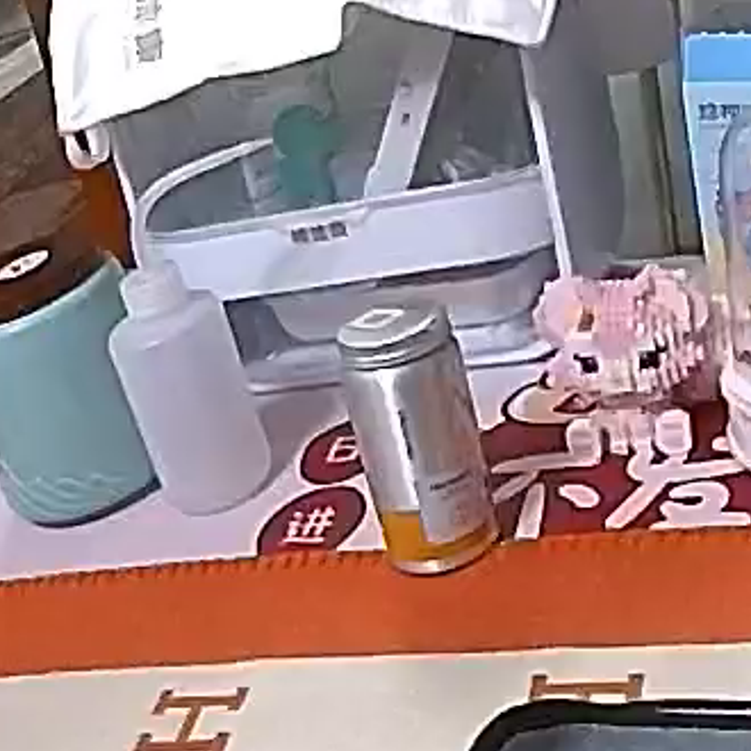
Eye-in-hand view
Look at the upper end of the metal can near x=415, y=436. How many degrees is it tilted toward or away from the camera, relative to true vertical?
Away by 7 degrees.

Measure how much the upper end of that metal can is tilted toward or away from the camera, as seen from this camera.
Toward by 22 degrees.

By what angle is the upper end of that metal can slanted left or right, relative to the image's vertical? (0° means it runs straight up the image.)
Left by 14 degrees.

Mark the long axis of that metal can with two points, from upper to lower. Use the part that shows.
x=384, y=303 and x=448, y=570

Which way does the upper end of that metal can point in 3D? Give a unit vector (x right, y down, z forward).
(-0.24, -0.92, -0.32)

